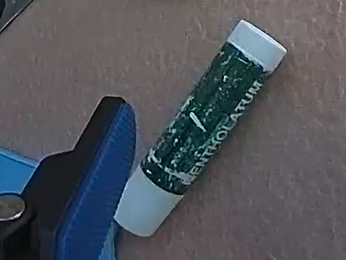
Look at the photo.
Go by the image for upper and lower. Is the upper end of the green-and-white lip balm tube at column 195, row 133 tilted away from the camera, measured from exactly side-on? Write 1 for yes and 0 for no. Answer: 0
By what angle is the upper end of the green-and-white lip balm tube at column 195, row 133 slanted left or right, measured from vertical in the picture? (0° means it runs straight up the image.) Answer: right by 35°
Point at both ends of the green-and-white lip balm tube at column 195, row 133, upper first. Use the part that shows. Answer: column 264, row 31 and column 126, row 232
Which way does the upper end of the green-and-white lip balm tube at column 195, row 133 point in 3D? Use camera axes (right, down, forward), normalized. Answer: (0.53, -0.79, -0.31)
